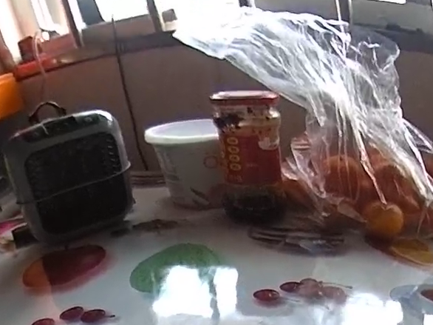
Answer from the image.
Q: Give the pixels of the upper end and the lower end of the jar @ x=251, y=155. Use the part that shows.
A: x=245, y=90 and x=255, y=222
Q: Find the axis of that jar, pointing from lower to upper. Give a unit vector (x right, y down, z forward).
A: (-0.07, -0.97, -0.24)
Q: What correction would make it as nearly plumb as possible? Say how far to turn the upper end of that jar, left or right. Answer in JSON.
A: {"turn": "left", "degrees": 2}
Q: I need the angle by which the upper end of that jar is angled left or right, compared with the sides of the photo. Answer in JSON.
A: {"direction": "left", "degrees": 4}
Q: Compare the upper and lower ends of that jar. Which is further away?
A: Lower.
